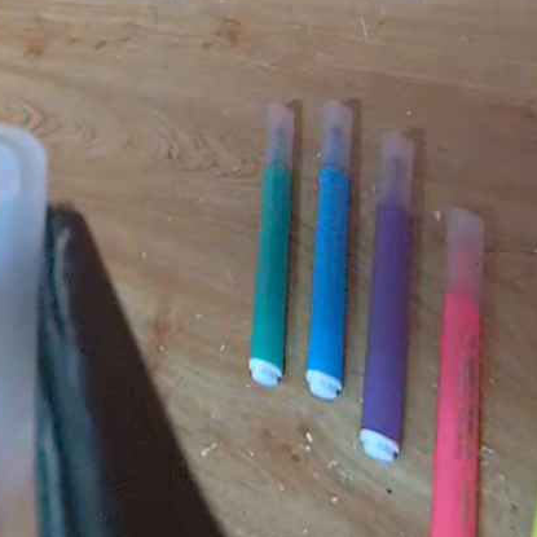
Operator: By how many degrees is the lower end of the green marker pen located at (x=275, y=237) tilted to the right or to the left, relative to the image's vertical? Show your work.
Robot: Ends: lower (x=266, y=387); upper (x=282, y=102)
Result: to the left by 3°
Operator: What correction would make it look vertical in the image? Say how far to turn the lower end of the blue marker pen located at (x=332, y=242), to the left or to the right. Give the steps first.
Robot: Ends: lower (x=324, y=400); upper (x=338, y=101)
Result: turn it to the right by 3°
